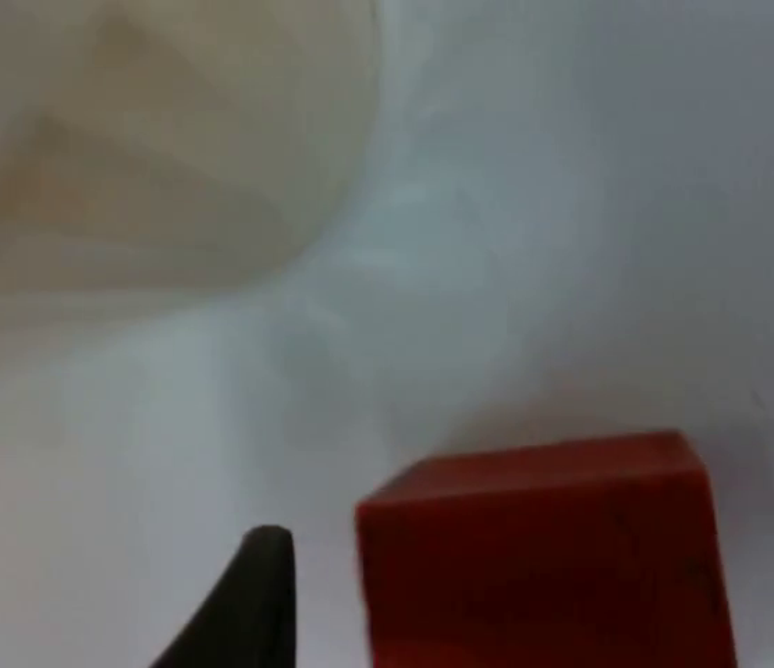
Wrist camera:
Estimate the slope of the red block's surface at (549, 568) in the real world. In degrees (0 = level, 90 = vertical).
3°

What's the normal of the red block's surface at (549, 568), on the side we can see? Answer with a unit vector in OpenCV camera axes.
(-0.23, -0.12, -0.97)

